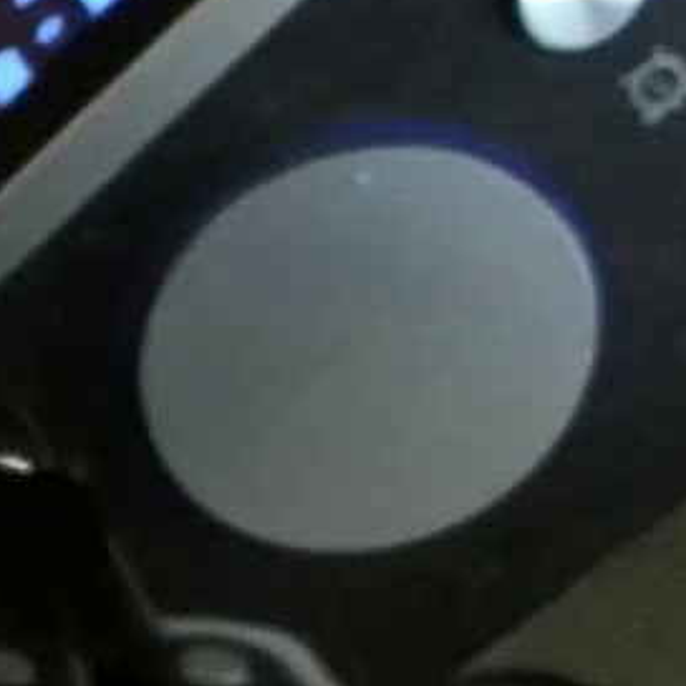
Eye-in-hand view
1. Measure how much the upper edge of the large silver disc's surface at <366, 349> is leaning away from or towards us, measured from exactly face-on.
23° towards us
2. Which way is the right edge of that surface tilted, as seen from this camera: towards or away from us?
away from us
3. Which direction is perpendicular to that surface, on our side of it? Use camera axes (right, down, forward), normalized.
[0.23, 0.37, -0.90]
